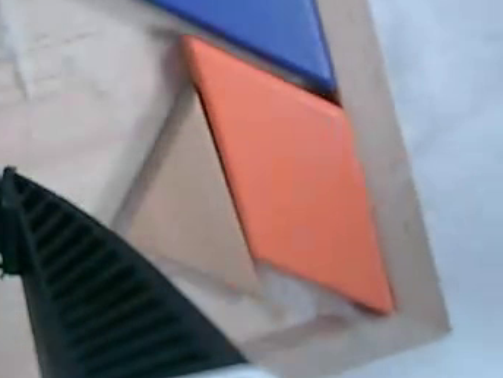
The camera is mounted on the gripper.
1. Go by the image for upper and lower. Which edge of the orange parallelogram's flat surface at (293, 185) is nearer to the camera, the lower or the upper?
upper
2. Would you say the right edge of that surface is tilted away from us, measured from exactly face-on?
yes
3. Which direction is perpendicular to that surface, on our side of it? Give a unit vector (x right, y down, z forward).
[0.29, 0.39, -0.87]
